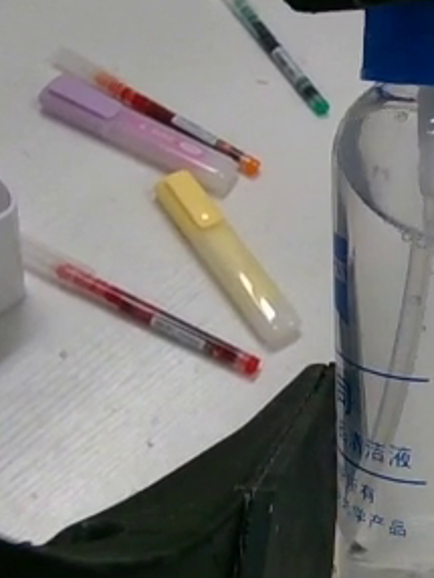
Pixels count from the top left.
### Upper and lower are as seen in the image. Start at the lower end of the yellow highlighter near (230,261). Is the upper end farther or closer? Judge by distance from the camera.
Farther

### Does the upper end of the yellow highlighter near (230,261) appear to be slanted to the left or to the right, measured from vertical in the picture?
Left

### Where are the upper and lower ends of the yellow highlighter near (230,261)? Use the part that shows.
(167,175) and (289,343)

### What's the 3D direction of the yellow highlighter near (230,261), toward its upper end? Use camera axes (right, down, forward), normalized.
x=-0.53, y=-0.77, z=0.34

